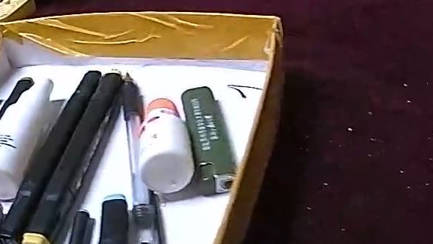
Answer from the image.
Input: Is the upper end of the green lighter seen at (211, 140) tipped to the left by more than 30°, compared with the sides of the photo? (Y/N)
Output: N
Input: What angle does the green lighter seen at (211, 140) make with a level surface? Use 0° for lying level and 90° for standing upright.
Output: 0°
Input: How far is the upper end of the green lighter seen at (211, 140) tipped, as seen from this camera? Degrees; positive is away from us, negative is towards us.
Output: 49
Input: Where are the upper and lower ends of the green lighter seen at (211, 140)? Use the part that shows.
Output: (196, 87) and (224, 192)
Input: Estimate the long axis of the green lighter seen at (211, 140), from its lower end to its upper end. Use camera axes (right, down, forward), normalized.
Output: (-0.19, -0.62, 0.76)
